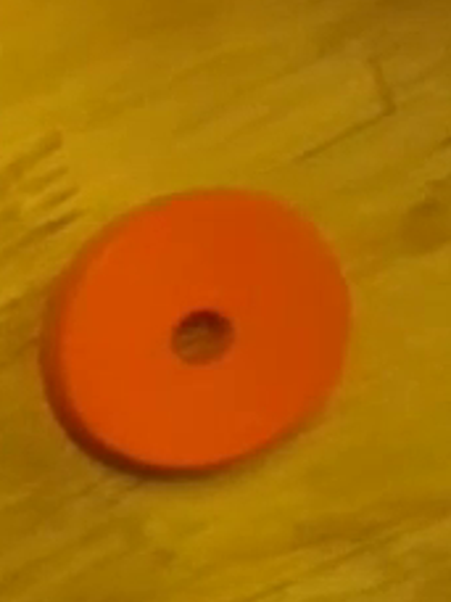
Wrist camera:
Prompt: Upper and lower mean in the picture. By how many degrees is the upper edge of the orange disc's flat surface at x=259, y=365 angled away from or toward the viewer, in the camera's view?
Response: Toward the viewer by 5 deg

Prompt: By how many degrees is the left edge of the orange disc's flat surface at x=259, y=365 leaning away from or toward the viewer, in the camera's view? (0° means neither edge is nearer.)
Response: Toward the viewer by 19 deg

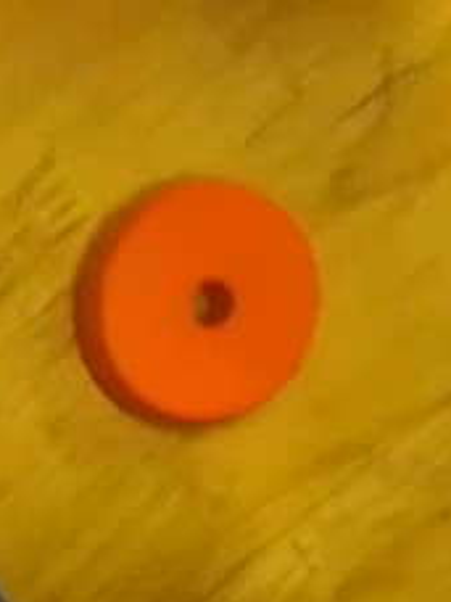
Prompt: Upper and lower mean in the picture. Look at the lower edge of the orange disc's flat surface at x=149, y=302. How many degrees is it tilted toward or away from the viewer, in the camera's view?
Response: Toward the viewer by 4 deg

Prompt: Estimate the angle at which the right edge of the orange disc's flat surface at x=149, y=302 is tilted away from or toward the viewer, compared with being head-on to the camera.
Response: Away from the viewer by 22 deg

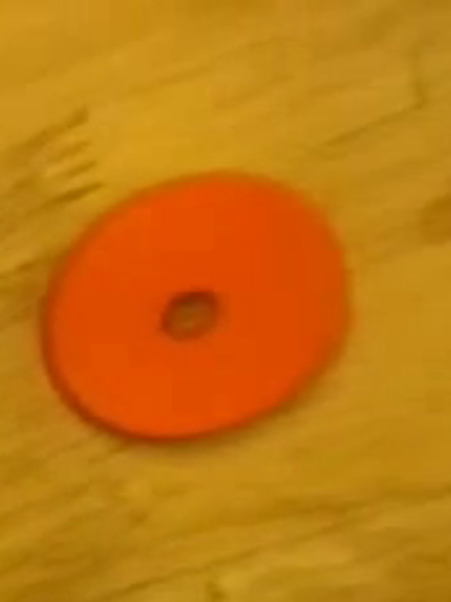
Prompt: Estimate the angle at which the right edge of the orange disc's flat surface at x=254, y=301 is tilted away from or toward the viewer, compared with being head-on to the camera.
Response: Away from the viewer by 11 deg

